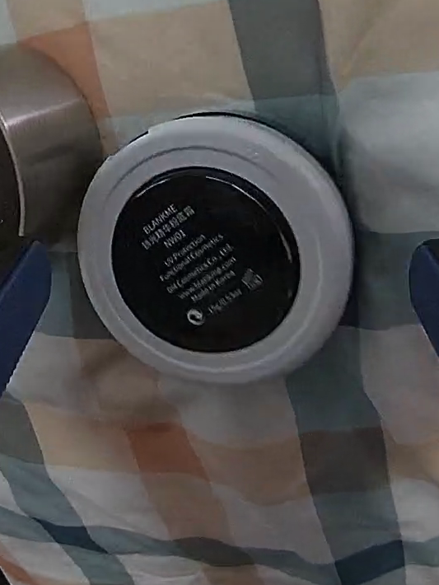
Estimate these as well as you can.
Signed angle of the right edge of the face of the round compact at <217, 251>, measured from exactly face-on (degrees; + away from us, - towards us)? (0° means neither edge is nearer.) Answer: -14
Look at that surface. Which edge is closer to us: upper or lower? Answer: the upper edge
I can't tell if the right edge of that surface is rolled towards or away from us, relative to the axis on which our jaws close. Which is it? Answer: towards us
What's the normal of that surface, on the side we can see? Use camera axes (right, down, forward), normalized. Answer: (-0.22, 0.45, -0.87)
